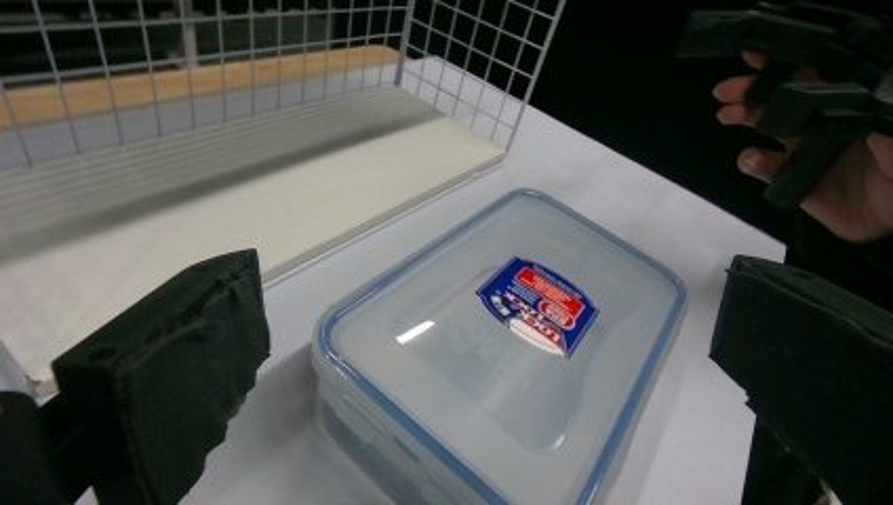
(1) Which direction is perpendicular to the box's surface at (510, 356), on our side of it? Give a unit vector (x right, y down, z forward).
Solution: [0.25, -0.72, -0.65]
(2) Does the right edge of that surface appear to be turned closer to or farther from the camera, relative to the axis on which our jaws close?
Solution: farther
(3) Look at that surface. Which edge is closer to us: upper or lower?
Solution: lower
